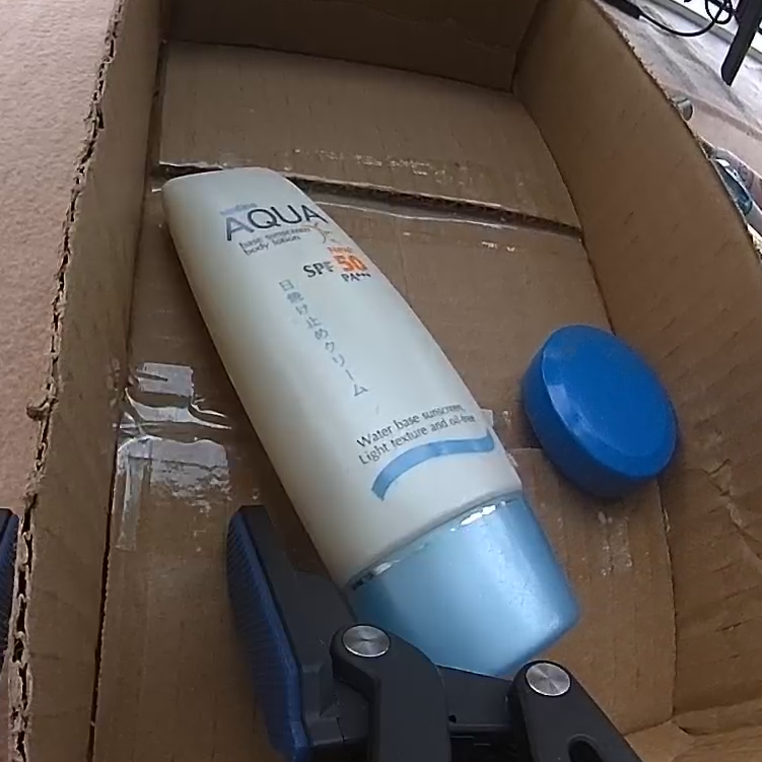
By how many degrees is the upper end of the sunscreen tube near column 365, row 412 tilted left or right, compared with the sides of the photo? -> 32 deg left
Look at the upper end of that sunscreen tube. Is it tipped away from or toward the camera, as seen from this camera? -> Away
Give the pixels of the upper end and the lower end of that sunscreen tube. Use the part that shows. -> column 193, row 162 and column 510, row 674
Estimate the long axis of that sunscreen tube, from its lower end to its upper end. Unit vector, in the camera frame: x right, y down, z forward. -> [-0.52, -0.77, 0.37]
